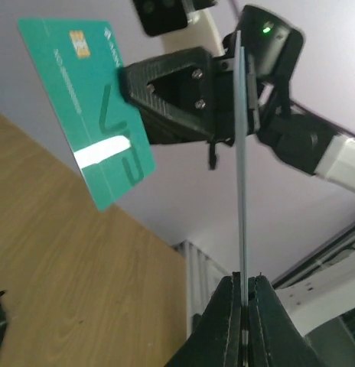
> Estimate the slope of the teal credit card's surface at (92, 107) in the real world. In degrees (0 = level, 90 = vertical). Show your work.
Normal (right, down, forward): [0.85, -0.03, -0.52]
Up: [0.72, -0.61, -0.32]
Result: 37°
